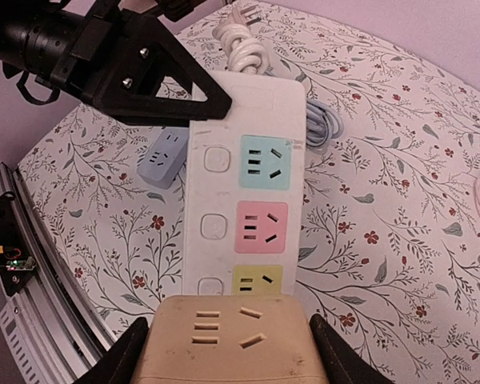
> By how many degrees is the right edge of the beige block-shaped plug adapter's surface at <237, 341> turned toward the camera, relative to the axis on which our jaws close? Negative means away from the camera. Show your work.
Normal (right, down, forward): x=-0.01, y=-0.96, z=-0.28
Line between the fingertips: x=1.00, y=-0.02, z=0.05
Result: 0
